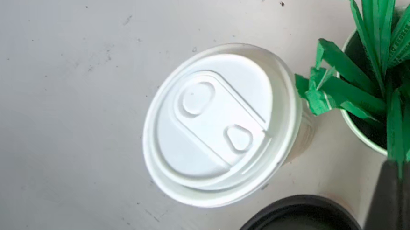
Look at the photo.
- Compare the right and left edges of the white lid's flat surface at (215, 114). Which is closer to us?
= the right edge
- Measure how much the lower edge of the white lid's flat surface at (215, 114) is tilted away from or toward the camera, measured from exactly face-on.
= toward the camera by 6°
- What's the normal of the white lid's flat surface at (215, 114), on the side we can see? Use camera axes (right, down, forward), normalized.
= (-0.45, -0.09, -0.89)
